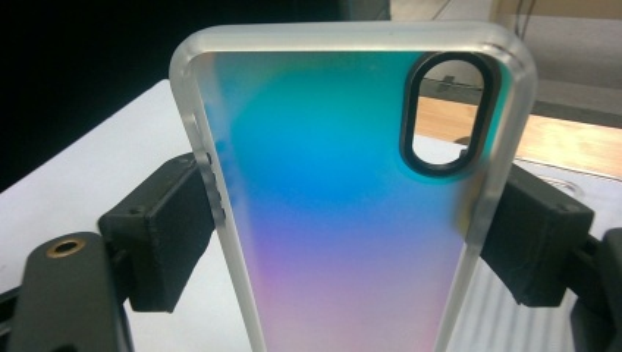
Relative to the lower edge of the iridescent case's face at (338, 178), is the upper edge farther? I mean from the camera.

no

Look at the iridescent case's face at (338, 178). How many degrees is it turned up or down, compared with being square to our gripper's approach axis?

15° down

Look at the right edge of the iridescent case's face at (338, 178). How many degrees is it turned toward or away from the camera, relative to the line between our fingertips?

7° toward

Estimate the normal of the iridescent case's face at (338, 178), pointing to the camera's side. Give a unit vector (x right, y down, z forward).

x=-0.12, y=0.53, z=-0.84

